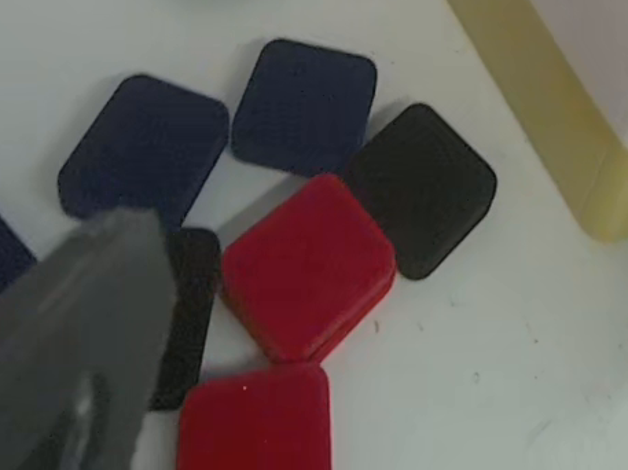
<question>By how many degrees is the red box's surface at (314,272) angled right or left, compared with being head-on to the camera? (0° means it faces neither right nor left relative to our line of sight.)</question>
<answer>0 deg</answer>
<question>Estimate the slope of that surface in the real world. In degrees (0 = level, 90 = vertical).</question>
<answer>4 deg</answer>
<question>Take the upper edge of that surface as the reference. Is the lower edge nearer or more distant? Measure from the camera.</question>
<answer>nearer</answer>
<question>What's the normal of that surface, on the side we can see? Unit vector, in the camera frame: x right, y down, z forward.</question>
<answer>x=0.01, y=-0.37, z=-0.93</answer>
